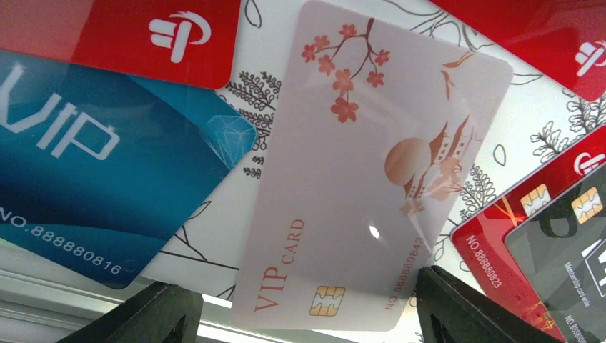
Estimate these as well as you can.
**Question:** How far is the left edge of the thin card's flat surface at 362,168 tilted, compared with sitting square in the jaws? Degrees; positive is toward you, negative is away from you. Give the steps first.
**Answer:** Normal (right, down, forward): x=0.18, y=0.38, z=-0.91
Line between the fingertips: x=1.00, y=-0.01, z=-0.03
Result: 11

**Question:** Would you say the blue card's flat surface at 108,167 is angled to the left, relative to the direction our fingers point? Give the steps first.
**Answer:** Normal (right, down, forward): x=0.18, y=0.38, z=-0.90
Fingers: x=0.02, y=-0.42, z=0.91
Result: nope

